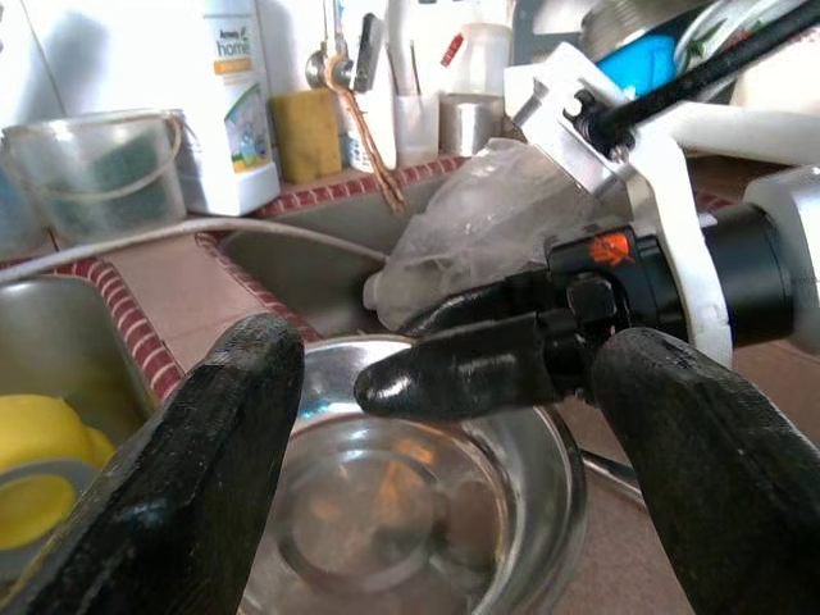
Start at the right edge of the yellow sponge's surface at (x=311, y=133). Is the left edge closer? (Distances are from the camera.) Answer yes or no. yes
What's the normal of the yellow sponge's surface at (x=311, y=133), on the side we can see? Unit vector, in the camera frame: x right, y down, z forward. (0.64, 0.30, -0.71)
